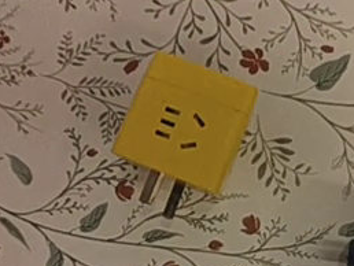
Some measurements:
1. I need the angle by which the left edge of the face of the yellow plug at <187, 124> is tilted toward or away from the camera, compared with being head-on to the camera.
5° away from the camera.
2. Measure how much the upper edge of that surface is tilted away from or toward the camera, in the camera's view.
12° away from the camera.
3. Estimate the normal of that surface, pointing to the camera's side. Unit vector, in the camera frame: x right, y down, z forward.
[-0.11, -0.19, -0.97]
